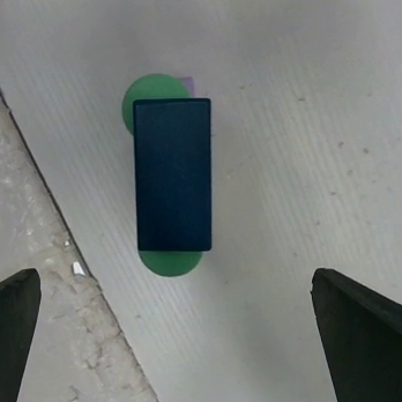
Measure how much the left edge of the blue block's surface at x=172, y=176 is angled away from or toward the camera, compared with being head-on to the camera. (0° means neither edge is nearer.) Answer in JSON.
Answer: {"direction": "away", "degrees": 3}
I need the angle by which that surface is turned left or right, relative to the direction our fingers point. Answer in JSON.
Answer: {"direction": "left", "degrees": 3}
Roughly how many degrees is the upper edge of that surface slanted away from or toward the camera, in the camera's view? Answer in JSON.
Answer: {"direction": "toward", "degrees": 4}
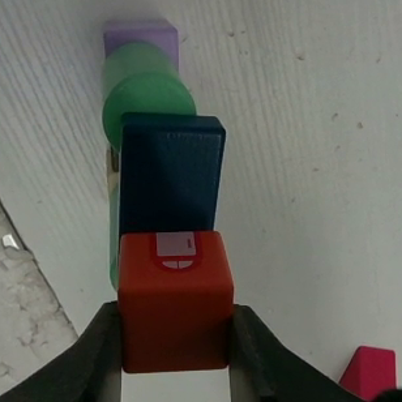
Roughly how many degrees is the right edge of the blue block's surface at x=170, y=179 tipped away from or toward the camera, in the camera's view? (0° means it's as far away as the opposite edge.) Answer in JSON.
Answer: {"direction": "away", "degrees": 7}
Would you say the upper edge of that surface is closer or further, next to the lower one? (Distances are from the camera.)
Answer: Closer
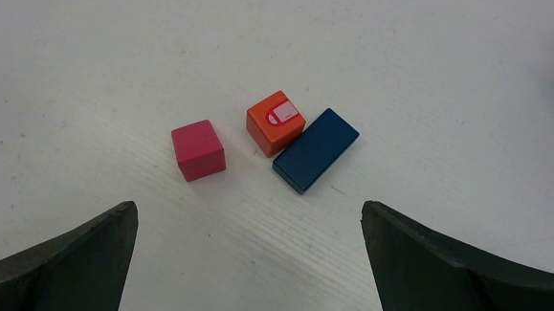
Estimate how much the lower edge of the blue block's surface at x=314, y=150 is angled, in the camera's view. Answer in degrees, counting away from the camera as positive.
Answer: -21
